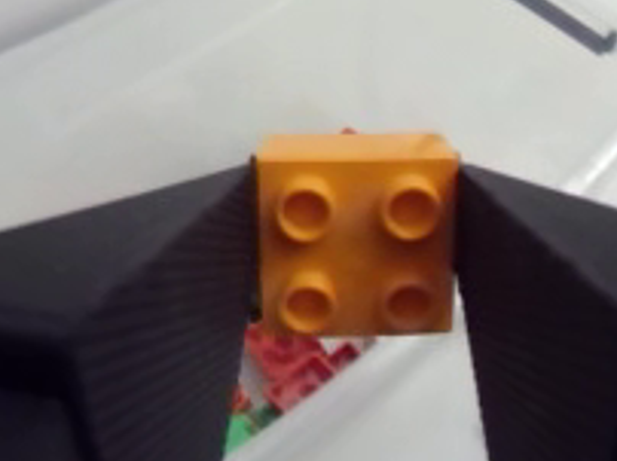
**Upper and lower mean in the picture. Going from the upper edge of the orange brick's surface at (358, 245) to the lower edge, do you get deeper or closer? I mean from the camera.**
Deeper.

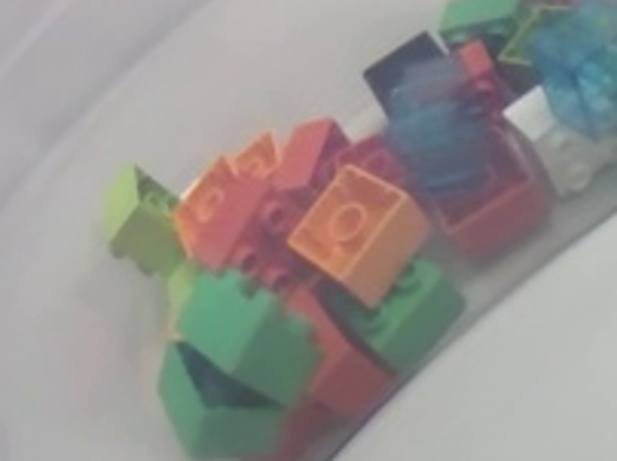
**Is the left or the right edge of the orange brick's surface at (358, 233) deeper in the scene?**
Right.

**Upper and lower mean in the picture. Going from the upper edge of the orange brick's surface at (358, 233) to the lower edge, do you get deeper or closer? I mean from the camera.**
Deeper.

